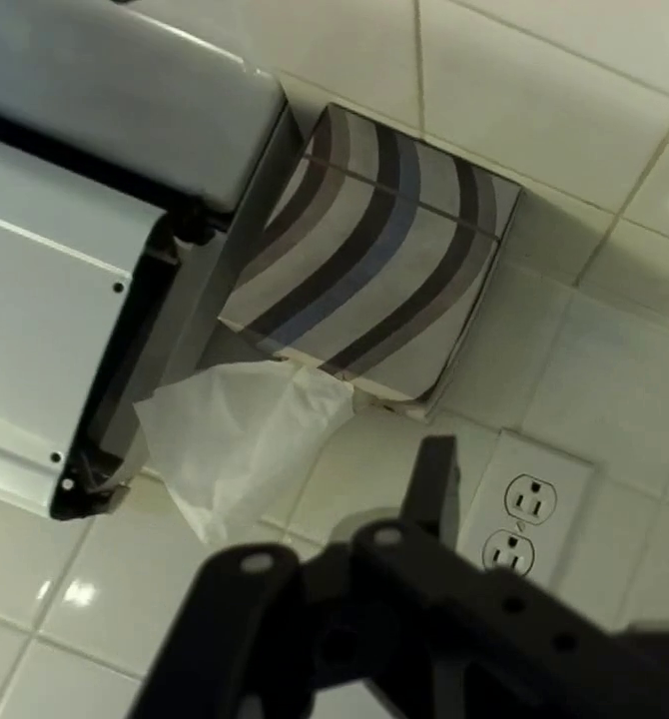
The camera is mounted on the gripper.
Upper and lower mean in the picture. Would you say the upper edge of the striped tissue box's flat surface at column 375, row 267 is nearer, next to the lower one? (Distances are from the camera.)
No.
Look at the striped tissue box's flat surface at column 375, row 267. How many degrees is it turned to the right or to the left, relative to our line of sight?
8 deg to the left.
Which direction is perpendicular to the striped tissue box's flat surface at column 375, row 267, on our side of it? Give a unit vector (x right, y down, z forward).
[-0.18, -0.16, -0.97]
